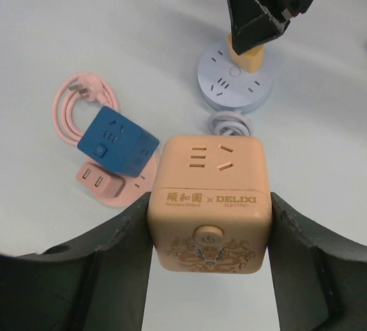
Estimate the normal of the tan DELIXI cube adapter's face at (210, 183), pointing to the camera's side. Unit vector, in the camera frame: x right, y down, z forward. (-0.08, -0.67, -0.74)
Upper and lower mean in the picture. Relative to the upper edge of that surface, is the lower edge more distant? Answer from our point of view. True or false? false
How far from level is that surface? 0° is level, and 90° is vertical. 35 degrees
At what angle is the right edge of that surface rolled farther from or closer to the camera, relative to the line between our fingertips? 0 degrees
